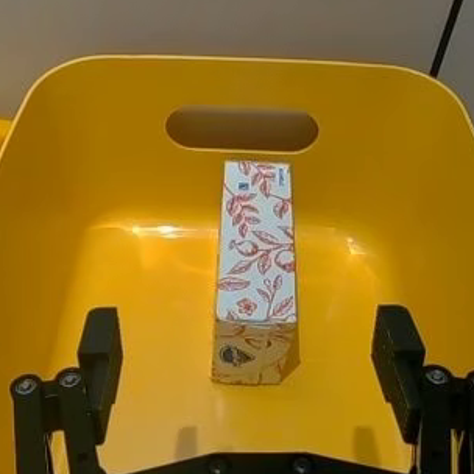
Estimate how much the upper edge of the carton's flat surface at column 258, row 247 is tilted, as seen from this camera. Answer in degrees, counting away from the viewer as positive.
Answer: 37
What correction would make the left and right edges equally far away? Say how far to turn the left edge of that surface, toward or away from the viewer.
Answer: Turn it 4 deg away from the viewer
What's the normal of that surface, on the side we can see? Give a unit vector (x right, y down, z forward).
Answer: (0.03, -0.61, -0.79)
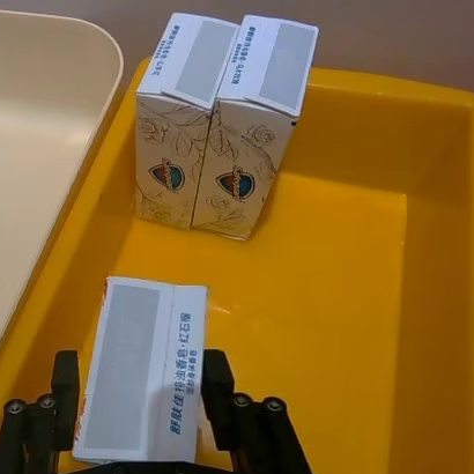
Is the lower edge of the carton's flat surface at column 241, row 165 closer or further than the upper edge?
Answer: Further
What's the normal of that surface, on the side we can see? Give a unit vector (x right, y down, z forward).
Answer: (-0.22, 0.79, -0.57)
